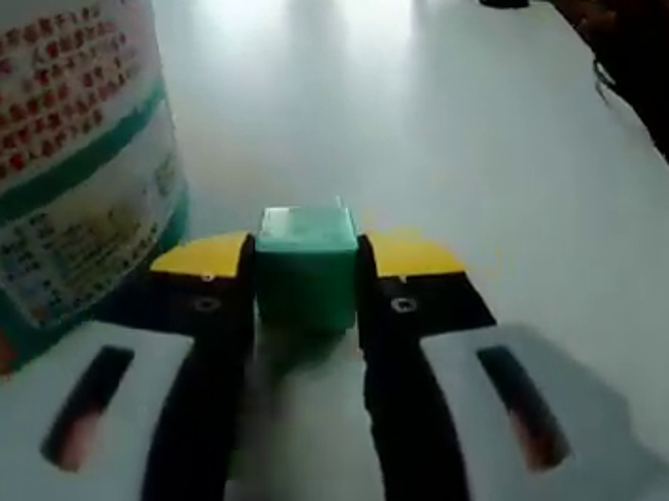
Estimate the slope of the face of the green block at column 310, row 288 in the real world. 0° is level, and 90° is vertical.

72 degrees

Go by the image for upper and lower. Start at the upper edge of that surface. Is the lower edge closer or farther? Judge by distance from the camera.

Farther

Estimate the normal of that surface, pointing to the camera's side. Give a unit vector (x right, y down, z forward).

[-0.07, 0.48, -0.88]

